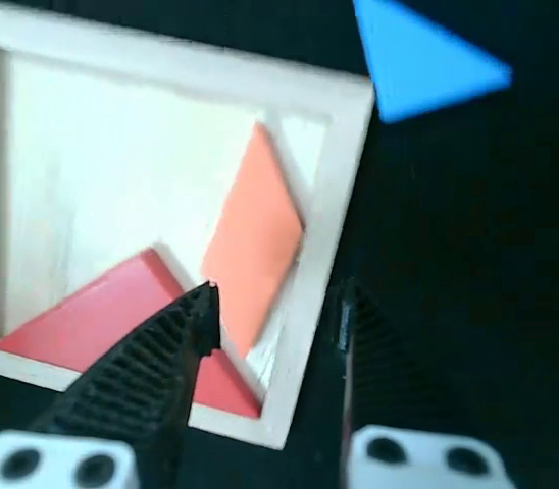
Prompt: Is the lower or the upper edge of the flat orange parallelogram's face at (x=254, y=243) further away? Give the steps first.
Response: Normal (right, down, forward): (-0.08, 0.26, -0.96)
Result: the lower edge

